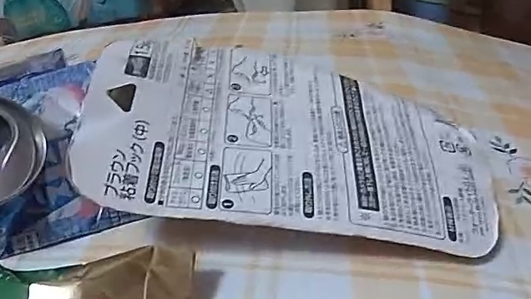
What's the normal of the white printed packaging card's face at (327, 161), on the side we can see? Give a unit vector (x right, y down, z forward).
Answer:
x=0.08, y=-0.71, z=-0.70
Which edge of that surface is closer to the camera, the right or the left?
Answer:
Left
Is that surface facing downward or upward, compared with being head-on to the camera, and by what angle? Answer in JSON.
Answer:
{"direction": "up", "degrees": 44}
